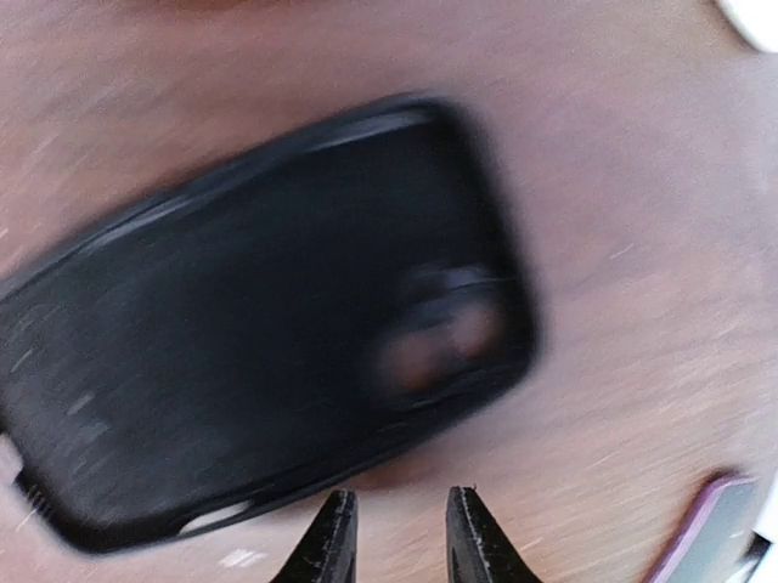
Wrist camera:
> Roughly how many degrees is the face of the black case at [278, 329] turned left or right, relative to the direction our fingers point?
Right by 17°.
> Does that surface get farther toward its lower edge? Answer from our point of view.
Yes.
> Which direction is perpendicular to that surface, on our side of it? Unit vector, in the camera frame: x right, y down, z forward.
(0.26, 0.16, -0.95)
